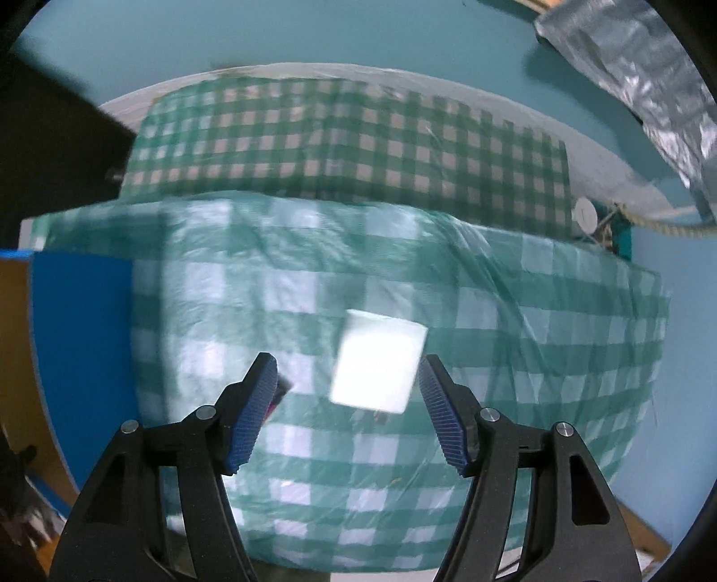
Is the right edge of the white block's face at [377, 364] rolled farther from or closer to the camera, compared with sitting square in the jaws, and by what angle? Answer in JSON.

{"direction": "closer", "degrees": 1}

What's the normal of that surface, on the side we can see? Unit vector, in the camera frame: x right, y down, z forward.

(0.02, 0.02, -1.00)

